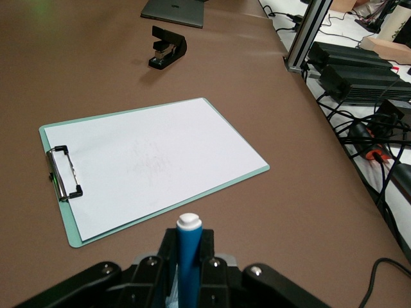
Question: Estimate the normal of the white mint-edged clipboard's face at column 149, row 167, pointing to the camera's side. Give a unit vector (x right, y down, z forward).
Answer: [0.19, -0.71, -0.68]

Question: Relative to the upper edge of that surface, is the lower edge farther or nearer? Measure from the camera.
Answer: nearer

